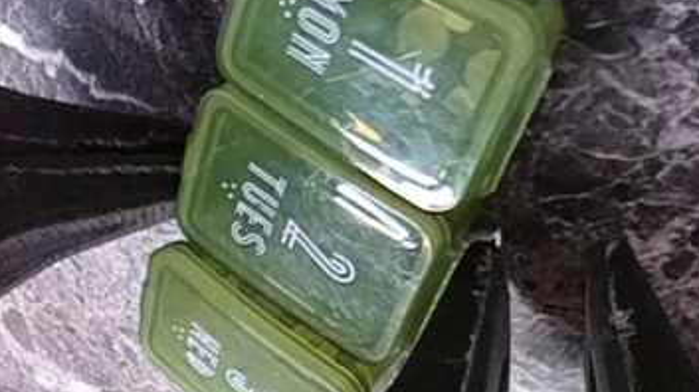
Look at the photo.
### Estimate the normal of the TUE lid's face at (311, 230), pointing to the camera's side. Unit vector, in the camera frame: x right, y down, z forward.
x=-0.49, y=0.34, z=-0.80

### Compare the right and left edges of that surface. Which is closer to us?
Right

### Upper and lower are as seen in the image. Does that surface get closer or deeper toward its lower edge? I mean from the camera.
Deeper

